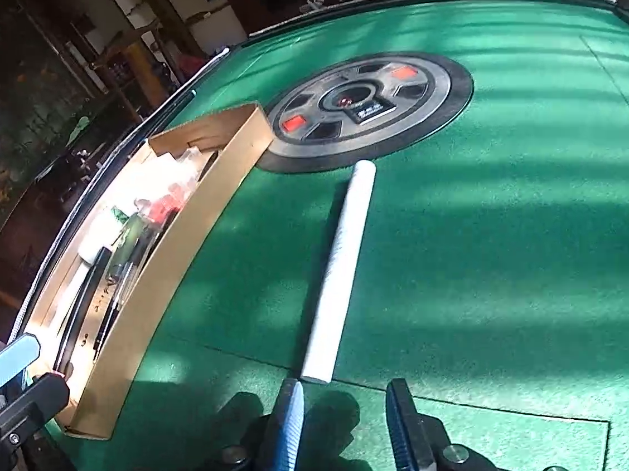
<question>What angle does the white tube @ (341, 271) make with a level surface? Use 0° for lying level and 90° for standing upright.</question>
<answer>1 deg</answer>
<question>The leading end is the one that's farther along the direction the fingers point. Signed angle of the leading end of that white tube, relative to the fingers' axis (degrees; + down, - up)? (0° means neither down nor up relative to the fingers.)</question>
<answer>-48</answer>
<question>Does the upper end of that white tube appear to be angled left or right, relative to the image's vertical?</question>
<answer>right</answer>
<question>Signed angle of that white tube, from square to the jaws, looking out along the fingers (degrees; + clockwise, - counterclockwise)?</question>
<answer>15</answer>
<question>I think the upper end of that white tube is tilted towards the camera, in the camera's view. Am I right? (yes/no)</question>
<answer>no</answer>
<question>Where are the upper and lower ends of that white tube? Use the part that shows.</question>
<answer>(368, 160) and (314, 382)</answer>
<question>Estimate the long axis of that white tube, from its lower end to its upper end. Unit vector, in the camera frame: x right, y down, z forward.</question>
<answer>[0.24, -0.78, 0.58]</answer>
